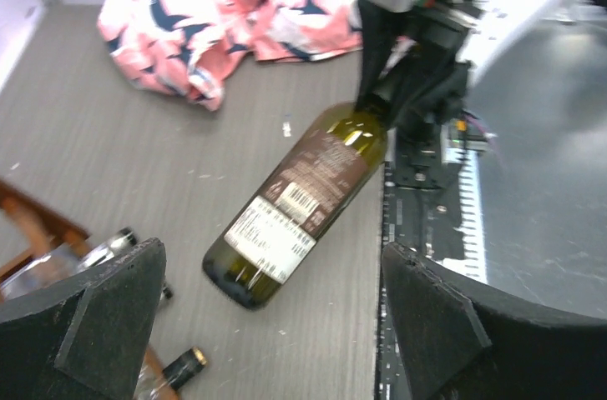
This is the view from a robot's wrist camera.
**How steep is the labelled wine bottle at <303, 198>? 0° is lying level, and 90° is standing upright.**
11°

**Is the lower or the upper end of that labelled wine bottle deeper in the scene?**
The upper end

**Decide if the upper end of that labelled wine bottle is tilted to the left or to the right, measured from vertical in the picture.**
To the right

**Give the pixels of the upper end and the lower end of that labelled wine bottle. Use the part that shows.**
<382, 99> and <227, 294>

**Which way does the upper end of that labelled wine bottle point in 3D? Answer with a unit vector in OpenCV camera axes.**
x=0.61, y=-0.78, z=0.14

